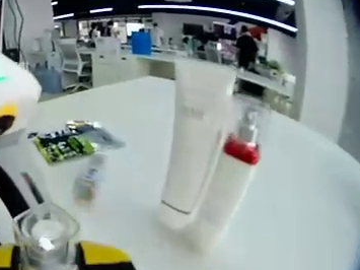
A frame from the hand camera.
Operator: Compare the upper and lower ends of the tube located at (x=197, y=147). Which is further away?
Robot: The lower end.
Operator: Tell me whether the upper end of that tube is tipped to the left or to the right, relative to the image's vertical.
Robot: To the right.
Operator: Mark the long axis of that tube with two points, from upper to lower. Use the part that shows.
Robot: (x=209, y=63) and (x=171, y=228)
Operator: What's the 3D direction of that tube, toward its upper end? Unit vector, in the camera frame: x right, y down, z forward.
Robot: x=0.19, y=-0.92, z=-0.33
